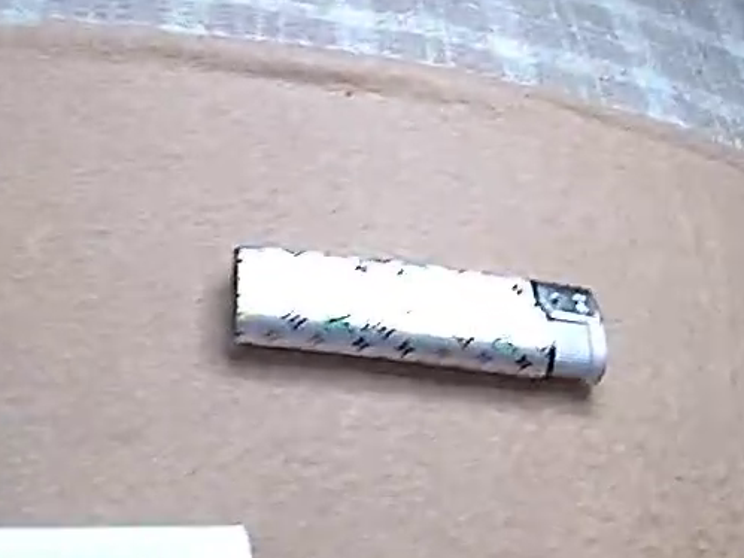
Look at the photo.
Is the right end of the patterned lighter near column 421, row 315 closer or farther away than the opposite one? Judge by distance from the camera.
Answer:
farther away
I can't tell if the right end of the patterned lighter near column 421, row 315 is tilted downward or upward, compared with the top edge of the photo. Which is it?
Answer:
downward
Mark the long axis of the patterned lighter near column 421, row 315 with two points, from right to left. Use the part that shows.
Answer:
column 607, row 345 and column 233, row 292
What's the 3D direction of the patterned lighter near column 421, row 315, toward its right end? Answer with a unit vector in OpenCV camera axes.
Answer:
(0.98, 0.11, 0.16)
